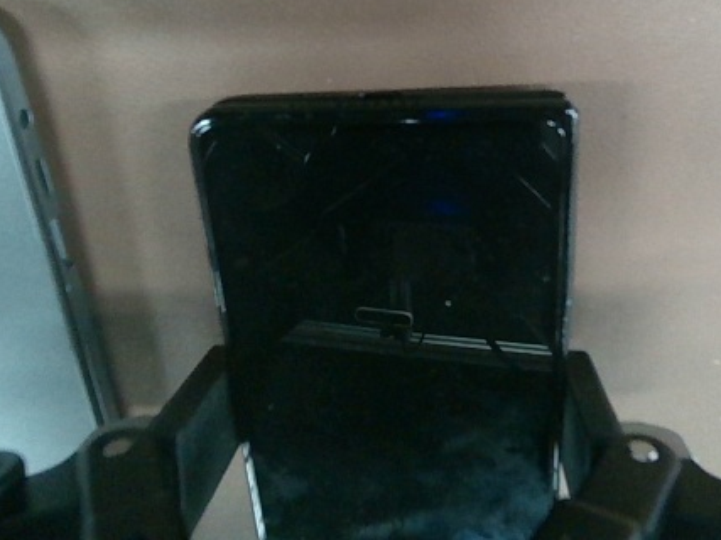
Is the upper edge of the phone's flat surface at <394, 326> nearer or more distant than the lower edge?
nearer
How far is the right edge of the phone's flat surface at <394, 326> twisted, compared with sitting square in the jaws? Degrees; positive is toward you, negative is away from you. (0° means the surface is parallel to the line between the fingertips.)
3
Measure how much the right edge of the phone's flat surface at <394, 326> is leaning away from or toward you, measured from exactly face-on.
7° toward
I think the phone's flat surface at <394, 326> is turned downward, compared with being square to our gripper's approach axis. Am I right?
yes
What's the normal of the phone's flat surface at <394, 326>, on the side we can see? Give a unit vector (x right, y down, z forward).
x=-0.15, y=0.49, z=-0.86
